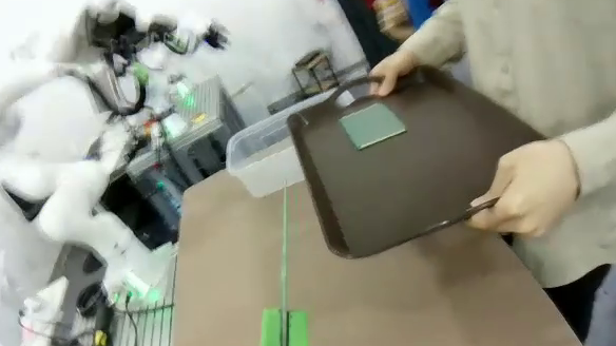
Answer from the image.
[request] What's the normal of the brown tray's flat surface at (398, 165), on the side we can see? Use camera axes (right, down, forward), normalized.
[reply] x=-0.35, y=-0.77, z=-0.53
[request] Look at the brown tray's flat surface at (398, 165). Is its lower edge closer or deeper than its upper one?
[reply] closer
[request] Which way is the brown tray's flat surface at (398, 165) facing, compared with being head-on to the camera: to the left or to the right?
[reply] to the left
